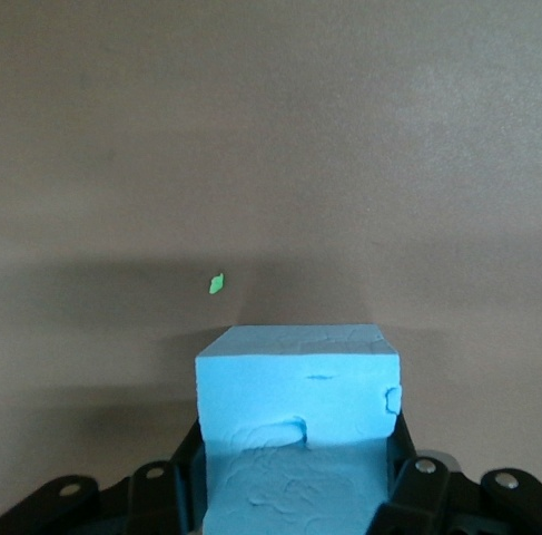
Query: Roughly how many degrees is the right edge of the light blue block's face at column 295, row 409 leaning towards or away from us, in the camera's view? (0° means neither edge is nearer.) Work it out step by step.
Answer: Normal (right, down, forward): (-0.09, 0.13, -0.99)
Result: Towards us by 2°
